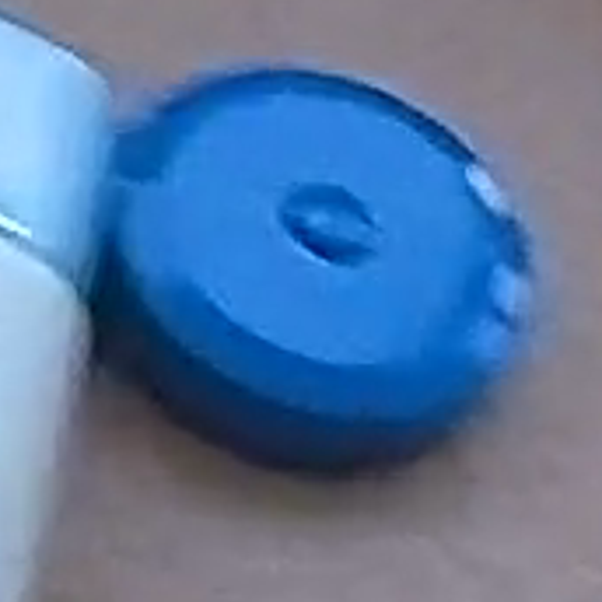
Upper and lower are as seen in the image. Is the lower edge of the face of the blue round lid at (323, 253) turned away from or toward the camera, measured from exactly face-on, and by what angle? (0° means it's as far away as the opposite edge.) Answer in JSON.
{"direction": "toward", "degrees": 37}

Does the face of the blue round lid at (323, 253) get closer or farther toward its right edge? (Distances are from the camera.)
farther

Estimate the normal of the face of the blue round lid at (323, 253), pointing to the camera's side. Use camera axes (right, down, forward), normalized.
(0.30, -0.56, -0.77)

